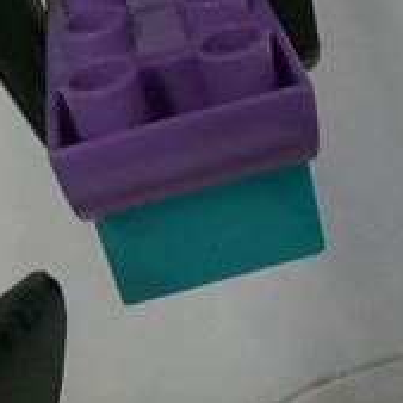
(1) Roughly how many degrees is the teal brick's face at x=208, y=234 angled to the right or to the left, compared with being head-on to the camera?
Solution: 6 deg right
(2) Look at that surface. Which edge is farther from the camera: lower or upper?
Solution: lower
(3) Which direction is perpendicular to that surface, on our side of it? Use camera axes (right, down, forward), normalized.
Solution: (0.07, 0.66, -0.75)
